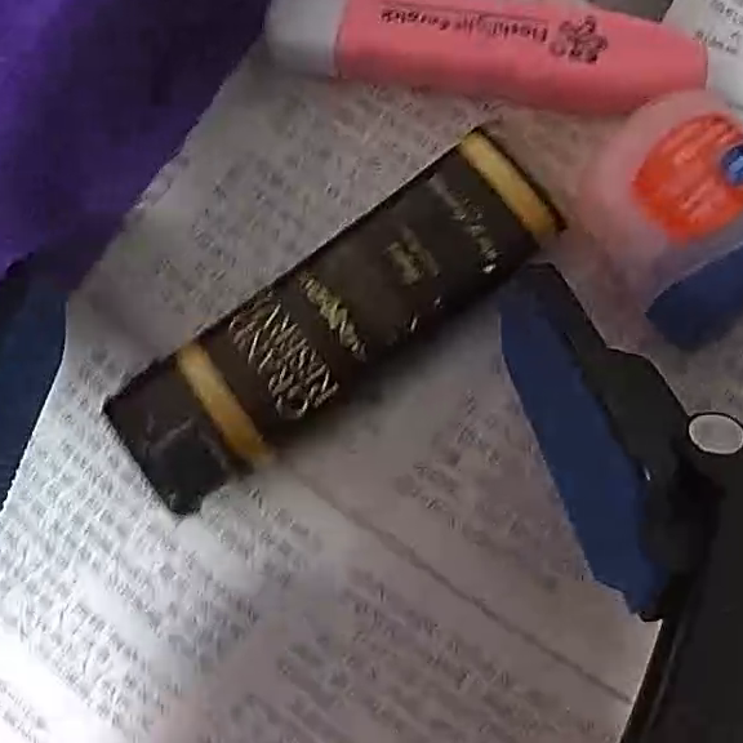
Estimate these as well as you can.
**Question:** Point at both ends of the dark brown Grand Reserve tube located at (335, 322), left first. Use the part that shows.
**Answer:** (135, 461) and (526, 170)

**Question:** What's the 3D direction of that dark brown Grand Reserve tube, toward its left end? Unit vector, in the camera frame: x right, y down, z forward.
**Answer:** (-0.79, 0.61, -0.02)

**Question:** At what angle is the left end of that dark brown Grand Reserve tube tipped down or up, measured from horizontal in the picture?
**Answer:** 37° down

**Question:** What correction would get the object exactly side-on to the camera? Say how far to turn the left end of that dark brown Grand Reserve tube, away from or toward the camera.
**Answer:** Turn it 1° away from the camera

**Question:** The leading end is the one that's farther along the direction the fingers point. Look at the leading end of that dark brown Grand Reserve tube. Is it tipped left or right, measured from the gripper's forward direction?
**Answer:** Right

